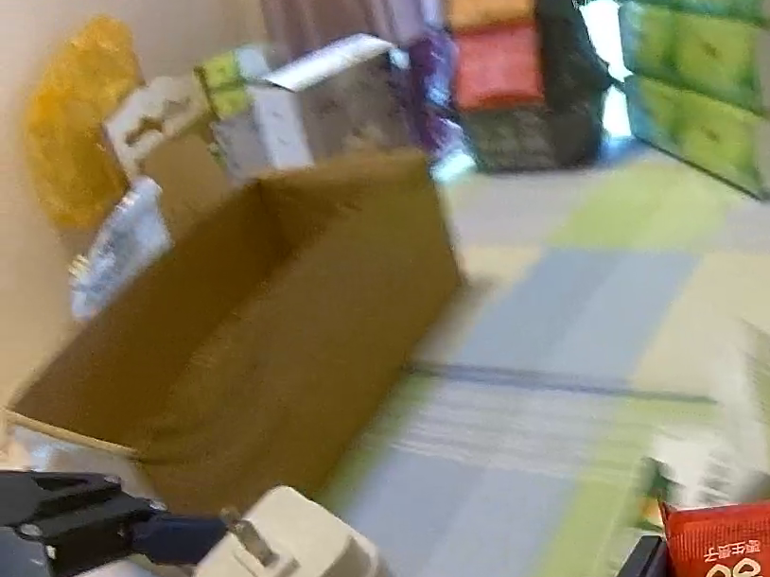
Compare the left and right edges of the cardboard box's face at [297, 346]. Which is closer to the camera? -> Left.
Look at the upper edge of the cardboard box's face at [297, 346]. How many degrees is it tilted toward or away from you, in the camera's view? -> Toward by 3°.
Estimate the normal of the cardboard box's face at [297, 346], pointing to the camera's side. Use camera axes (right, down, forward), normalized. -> x=0.80, y=0.01, z=-0.61
